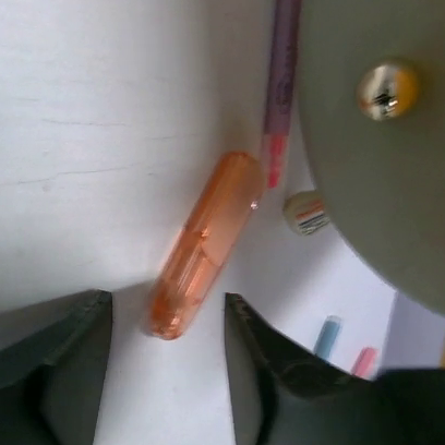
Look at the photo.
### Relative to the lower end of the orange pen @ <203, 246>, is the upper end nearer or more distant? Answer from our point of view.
More distant.

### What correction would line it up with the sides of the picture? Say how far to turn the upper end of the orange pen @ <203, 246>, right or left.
Turn it 27 deg left.

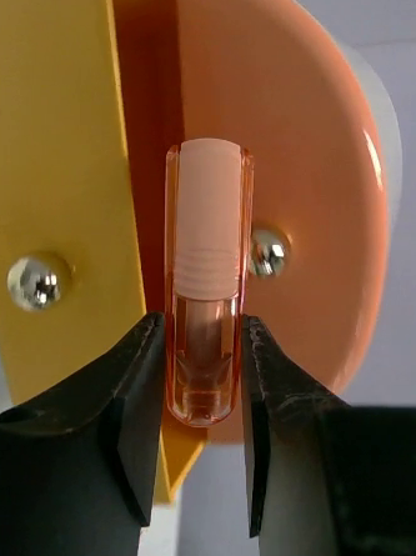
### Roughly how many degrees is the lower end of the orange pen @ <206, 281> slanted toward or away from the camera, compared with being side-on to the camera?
3 deg away.

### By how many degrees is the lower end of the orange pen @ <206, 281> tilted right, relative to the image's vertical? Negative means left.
-3

